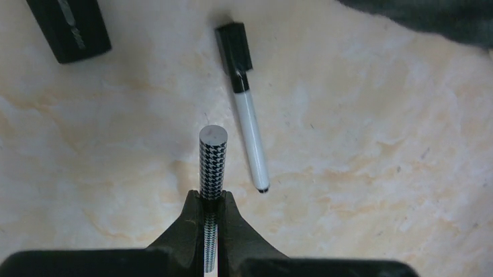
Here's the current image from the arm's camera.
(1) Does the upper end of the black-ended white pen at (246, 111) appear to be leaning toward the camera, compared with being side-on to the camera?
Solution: Yes
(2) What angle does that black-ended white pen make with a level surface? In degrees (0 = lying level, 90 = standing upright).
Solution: 4 degrees
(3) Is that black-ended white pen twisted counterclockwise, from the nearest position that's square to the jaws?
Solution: Yes
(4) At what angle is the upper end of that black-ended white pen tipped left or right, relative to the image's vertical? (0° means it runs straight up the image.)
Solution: 12 degrees left
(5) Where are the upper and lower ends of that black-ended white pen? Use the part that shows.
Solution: (228, 23) and (263, 193)
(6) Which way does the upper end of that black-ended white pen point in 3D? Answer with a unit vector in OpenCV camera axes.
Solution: [-0.18, -0.83, -0.52]
